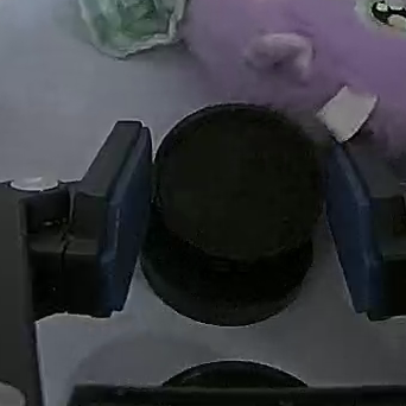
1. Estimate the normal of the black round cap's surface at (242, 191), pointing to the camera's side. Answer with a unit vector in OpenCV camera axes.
(-0.02, -0.49, -0.87)
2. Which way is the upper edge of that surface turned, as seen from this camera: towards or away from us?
Away
